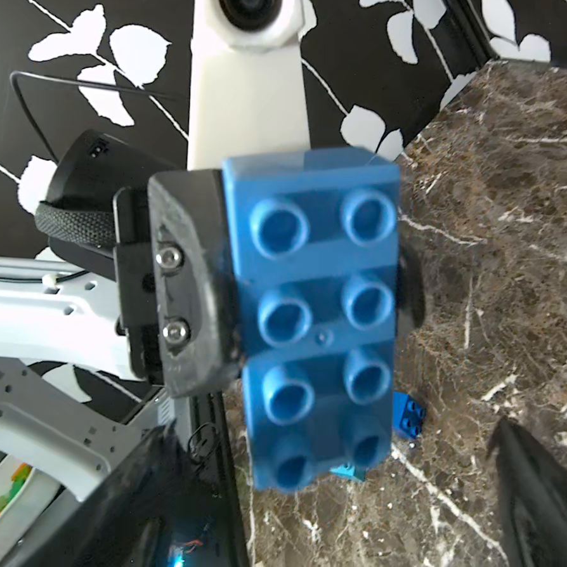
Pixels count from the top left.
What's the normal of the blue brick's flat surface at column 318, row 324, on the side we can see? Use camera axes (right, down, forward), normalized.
x=0.14, y=0.42, z=-0.90
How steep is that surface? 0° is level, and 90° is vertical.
81°
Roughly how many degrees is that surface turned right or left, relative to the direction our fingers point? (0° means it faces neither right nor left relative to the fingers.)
right by 15°
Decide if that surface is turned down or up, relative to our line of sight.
down
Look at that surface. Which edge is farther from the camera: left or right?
the right edge
